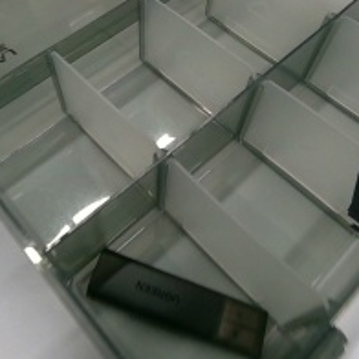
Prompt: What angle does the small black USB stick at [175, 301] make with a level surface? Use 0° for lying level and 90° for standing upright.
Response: 2°.

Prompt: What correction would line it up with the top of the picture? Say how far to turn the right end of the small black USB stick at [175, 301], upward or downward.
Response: Turn it up by 21°.

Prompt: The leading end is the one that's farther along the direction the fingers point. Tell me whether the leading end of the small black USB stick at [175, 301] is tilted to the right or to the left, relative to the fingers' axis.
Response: Left.

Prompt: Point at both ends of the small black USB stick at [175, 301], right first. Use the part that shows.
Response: [265, 336] and [92, 269]

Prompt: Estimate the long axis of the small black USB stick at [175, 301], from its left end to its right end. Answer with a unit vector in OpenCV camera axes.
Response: x=0.95, y=0.32, z=-0.04

